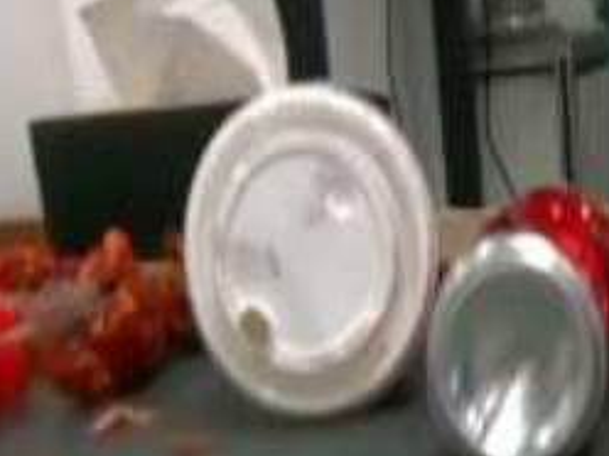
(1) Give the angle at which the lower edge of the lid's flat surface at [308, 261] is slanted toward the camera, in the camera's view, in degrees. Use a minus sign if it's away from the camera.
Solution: 5
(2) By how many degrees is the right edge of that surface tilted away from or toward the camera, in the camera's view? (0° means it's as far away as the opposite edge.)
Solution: 11 degrees toward.
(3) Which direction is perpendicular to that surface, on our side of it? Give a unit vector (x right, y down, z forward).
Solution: (-0.19, -0.10, -0.98)
